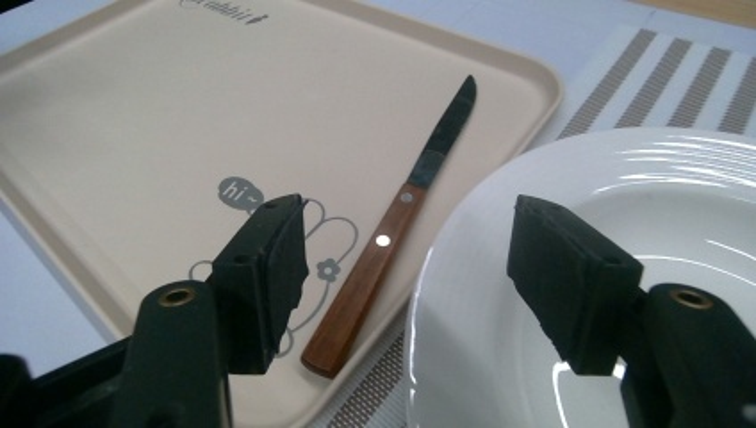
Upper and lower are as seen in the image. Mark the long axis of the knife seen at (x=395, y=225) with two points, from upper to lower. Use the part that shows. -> (x=474, y=79) and (x=315, y=372)
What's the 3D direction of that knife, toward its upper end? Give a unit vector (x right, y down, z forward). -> x=0.43, y=-0.73, z=0.54
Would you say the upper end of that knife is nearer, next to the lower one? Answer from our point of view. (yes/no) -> No.
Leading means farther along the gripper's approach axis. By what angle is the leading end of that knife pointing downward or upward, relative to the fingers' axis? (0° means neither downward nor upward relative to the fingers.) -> 36 degrees upward.
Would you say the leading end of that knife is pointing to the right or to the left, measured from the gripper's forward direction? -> To the right.
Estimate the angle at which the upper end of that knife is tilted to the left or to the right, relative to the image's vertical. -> 28 degrees to the right.
